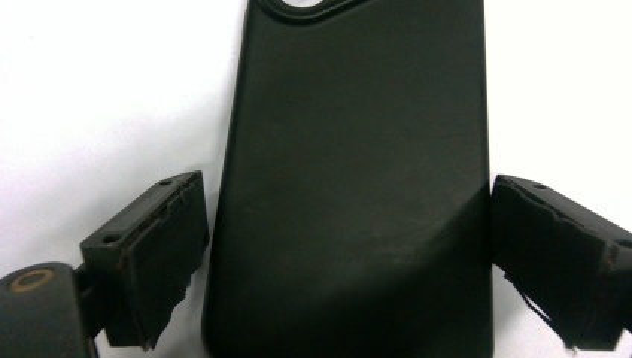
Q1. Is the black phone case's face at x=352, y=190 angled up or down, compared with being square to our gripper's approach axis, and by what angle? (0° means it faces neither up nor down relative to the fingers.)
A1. 30° up

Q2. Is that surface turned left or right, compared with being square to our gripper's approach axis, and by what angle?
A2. 2° right

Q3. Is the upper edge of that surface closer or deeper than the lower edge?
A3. Deeper

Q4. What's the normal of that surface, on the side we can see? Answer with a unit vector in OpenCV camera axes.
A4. x=0.02, y=-0.22, z=-0.98

